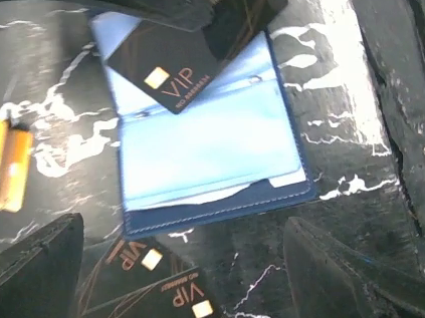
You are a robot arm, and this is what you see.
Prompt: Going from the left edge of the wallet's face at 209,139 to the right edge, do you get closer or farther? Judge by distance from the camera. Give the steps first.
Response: Normal (right, down, forward): x=-0.23, y=-0.53, z=-0.81
Result: closer

